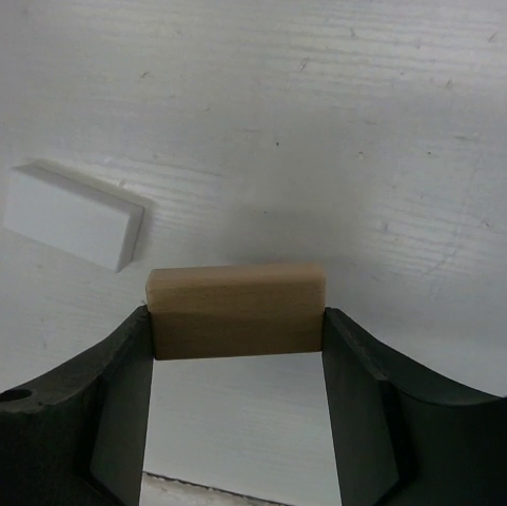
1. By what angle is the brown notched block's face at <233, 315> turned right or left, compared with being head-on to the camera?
1° right
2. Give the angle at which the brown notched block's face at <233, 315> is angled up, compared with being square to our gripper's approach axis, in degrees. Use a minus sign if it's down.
32
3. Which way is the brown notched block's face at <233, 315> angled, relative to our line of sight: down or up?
down
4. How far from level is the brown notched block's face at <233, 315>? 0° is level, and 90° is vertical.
12°
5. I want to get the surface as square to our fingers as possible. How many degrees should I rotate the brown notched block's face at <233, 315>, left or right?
turn it 3° left
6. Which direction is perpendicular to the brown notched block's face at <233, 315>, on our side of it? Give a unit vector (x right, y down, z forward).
x=0.05, y=0.29, z=-0.96
